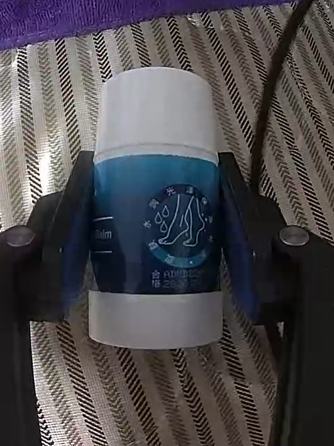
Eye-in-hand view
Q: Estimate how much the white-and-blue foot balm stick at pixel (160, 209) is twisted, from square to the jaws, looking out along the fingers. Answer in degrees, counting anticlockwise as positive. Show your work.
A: Ends: upper (156, 67); lower (163, 349)
Axis, lower to upper (right, down, forward): x=-0.03, y=-1.00, z=0.04
Fingers: x=-0.04, y=-0.63, z=0.78
Result: 2
